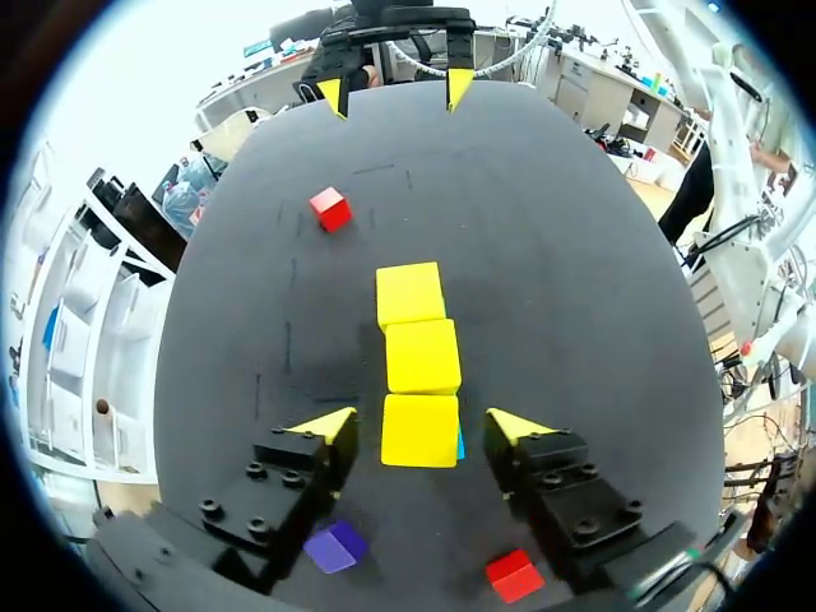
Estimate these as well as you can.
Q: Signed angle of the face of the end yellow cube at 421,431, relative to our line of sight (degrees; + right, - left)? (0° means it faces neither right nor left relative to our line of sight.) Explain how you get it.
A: Normal (right, down, forward): (-0.08, -0.39, -0.92)
Result: -2
